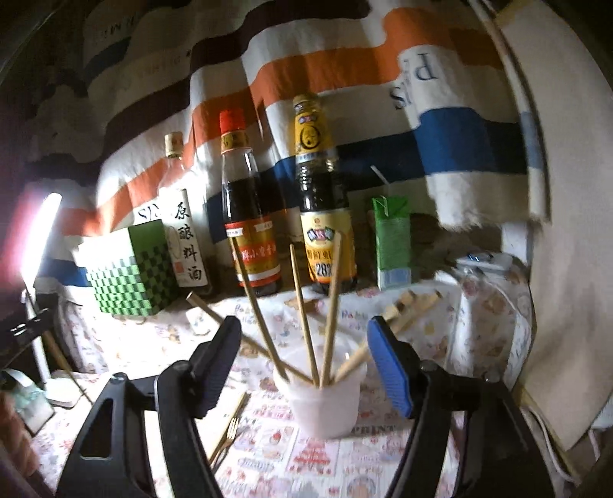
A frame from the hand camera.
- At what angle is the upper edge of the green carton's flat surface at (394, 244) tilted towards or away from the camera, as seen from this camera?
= 13° towards the camera
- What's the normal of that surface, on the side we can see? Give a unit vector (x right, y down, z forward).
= x=-0.09, y=0.23, z=-0.97
